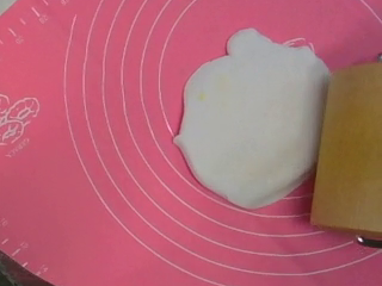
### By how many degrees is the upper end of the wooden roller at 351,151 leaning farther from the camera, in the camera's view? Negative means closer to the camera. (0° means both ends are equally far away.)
5

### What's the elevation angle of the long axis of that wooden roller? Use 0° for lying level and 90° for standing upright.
1 degree.

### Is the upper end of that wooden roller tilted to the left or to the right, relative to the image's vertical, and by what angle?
To the right by 3 degrees.

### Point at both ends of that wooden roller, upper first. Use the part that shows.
356,64 and 346,237

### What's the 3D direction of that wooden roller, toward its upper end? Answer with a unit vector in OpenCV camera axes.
[0.03, -0.99, 0.11]

